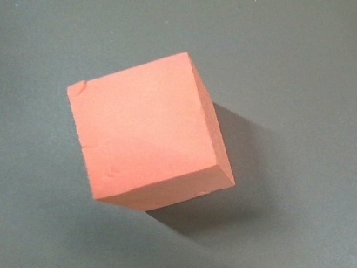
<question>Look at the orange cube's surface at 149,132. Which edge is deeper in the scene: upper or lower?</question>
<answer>upper</answer>
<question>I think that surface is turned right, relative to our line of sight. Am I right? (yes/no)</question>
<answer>no</answer>
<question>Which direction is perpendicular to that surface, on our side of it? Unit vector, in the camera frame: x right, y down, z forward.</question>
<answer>[-0.31, -0.30, -0.90]</answer>
